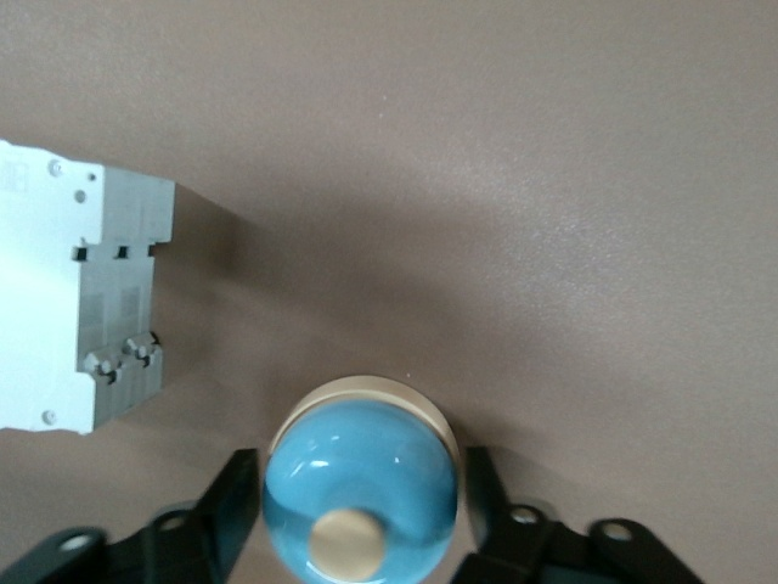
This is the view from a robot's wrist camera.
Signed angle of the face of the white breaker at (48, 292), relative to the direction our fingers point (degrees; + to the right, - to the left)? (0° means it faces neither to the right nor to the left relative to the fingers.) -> -2
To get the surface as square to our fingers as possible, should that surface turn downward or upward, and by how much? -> turn it up by 1°
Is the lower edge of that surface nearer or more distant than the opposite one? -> more distant
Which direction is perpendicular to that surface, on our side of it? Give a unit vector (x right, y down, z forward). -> (-0.03, 0.12, -0.99)
